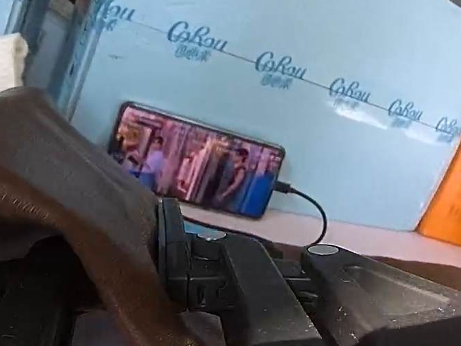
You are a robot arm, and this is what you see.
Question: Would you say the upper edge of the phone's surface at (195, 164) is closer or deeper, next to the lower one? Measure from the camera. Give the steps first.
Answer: Normal (right, down, forward): [0.35, 0.25, -0.90]
Result: closer

